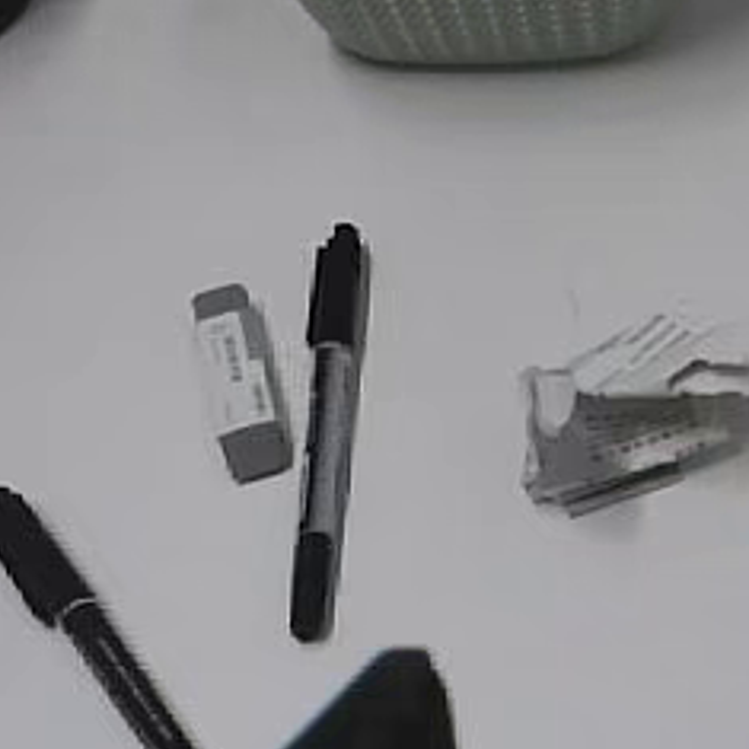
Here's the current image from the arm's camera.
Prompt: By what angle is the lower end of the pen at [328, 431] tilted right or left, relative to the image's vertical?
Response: left by 5 degrees

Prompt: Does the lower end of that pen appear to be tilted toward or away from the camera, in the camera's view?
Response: toward

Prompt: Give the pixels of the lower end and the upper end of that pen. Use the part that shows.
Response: [312, 639] and [344, 224]

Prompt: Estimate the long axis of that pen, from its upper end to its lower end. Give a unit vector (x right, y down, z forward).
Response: [-0.05, 0.77, -0.63]

